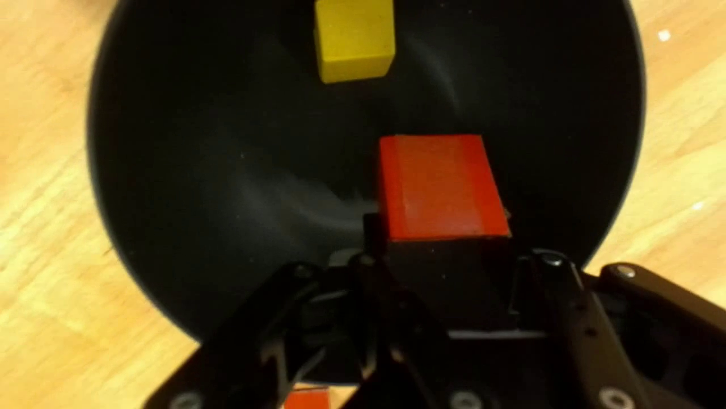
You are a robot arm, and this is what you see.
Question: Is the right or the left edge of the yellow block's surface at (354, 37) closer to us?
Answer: Left

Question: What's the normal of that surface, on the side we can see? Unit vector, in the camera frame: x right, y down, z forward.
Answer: (0.16, 0.31, -0.94)

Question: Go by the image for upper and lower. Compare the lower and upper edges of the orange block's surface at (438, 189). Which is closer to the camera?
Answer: Lower

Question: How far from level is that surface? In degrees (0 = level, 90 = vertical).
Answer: 56°

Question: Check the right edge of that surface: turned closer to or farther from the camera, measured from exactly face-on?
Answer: Farther

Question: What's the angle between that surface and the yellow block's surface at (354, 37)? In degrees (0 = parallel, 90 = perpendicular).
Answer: 49°

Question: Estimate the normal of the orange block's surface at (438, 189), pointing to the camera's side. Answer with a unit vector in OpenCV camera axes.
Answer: (0.07, -0.51, -0.86)

